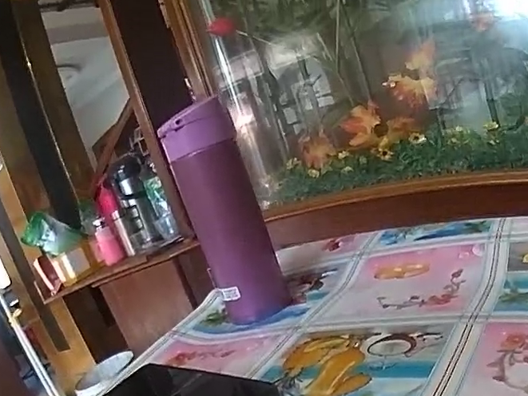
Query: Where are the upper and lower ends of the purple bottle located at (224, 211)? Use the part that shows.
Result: (186, 106) and (264, 318)
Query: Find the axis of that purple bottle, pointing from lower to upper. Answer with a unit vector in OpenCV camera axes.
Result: x=-0.32, y=-0.95, z=-0.07
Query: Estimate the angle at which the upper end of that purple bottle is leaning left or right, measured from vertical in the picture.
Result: left by 20 degrees
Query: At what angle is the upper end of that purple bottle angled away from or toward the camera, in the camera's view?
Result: toward the camera by 4 degrees
